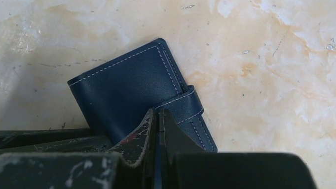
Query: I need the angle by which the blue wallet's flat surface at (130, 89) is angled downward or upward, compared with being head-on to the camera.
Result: downward by 2 degrees
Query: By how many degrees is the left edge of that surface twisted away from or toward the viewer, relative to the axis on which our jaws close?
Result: toward the viewer by 8 degrees
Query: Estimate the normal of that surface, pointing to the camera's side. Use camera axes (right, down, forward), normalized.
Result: (0.17, 0.07, -0.98)
